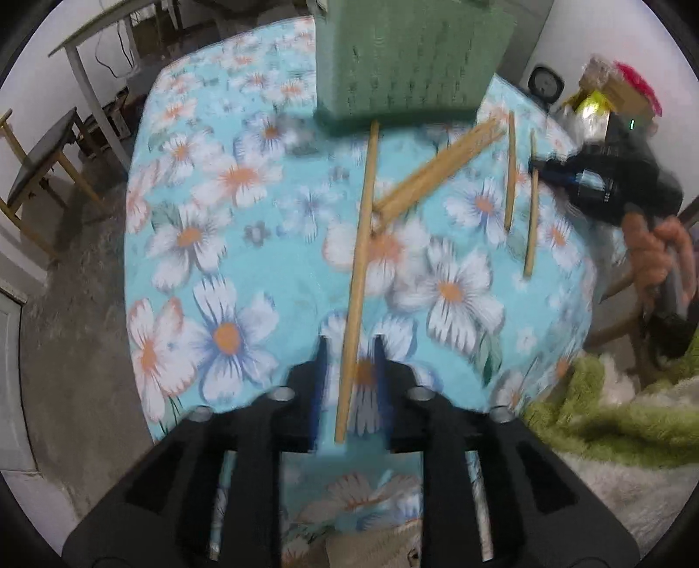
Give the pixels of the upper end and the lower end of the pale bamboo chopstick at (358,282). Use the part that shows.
(375,120) and (338,443)
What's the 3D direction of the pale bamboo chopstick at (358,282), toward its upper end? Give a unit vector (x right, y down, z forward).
x=0.12, y=-0.92, z=0.38
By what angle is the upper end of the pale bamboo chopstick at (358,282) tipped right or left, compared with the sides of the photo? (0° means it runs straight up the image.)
7 deg right.
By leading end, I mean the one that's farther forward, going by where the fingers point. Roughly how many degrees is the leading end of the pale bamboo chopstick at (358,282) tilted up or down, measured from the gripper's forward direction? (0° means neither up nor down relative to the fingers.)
51 deg up.
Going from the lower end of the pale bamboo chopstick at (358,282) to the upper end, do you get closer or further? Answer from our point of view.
Further.
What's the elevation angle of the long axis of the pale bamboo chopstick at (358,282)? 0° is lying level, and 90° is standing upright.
0 deg.
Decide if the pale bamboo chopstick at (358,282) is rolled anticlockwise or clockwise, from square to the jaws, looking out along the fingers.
Clockwise.
